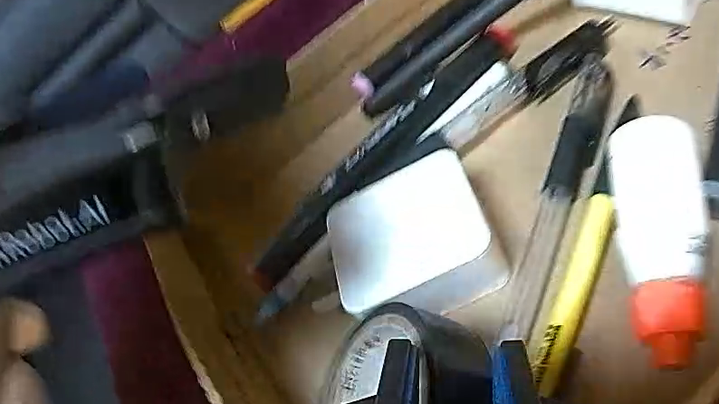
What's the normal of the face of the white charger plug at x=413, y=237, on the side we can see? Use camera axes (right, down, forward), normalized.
(-0.47, -0.55, -0.69)
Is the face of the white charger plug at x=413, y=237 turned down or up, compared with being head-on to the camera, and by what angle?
Up by 33 degrees
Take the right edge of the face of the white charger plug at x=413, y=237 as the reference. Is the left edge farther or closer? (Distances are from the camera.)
Farther
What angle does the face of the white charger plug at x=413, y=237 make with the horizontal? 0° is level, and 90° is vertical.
4 degrees
